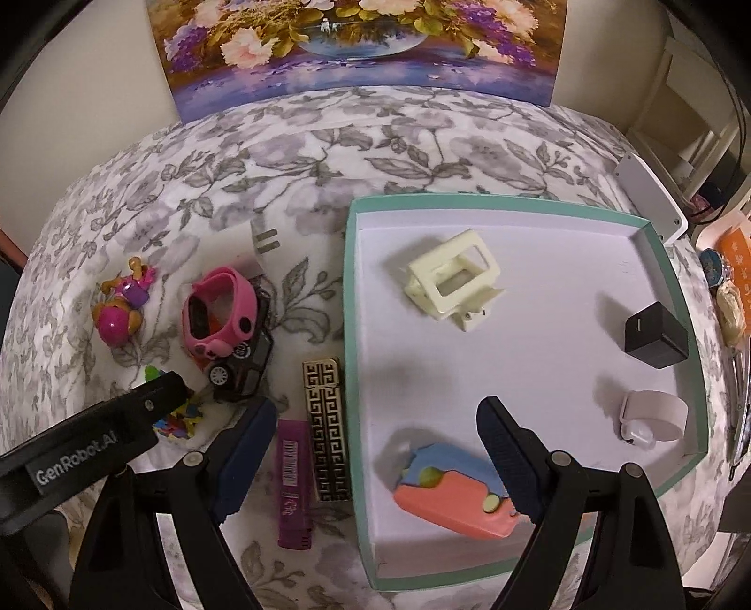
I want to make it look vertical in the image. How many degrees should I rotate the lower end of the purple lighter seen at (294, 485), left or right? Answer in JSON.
{"turn": "left", "degrees": 2}
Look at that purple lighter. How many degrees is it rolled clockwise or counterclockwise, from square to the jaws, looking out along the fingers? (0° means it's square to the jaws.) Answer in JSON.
{"direction": "counterclockwise", "degrees": 1}
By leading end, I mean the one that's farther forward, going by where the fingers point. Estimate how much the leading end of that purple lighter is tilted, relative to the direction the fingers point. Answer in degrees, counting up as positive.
55
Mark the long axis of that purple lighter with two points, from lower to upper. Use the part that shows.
(297, 549) and (293, 420)
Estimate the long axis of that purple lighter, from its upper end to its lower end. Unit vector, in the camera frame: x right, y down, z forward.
[0.01, 0.92, -0.40]
